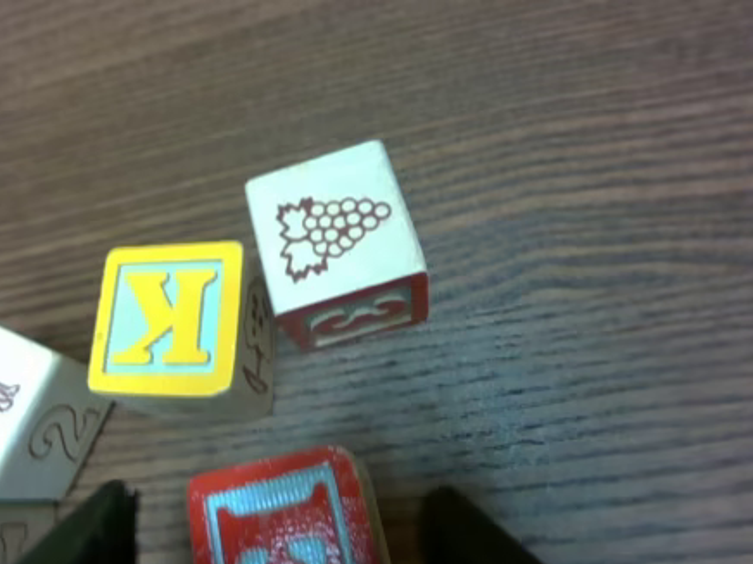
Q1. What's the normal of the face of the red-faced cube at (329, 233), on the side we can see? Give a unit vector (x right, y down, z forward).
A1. (-0.05, -0.36, -0.93)

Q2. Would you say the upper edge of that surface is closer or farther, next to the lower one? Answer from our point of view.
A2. farther

